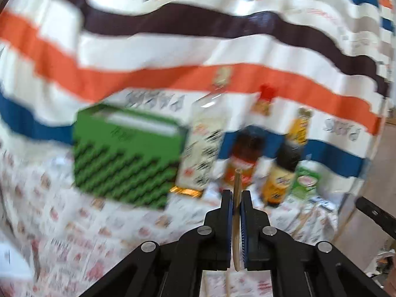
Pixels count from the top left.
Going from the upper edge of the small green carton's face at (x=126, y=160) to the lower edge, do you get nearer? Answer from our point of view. no
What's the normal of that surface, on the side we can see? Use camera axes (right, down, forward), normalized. (0.15, 0.34, -0.93)
